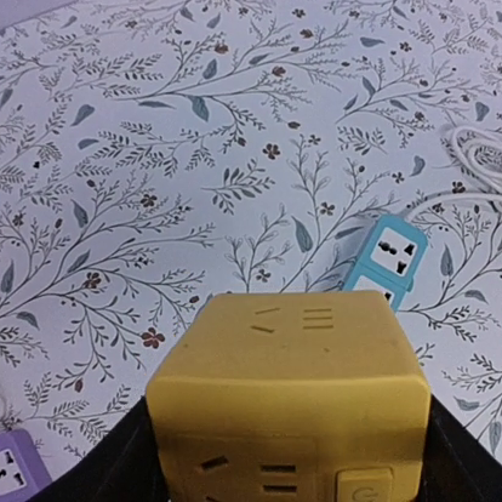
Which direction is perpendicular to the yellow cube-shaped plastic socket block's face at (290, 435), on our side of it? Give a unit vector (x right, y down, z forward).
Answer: x=-0.15, y=0.19, z=-0.97
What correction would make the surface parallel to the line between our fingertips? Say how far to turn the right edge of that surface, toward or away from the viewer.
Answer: Turn it away from the viewer by 3°
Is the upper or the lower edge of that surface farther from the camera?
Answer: Lower
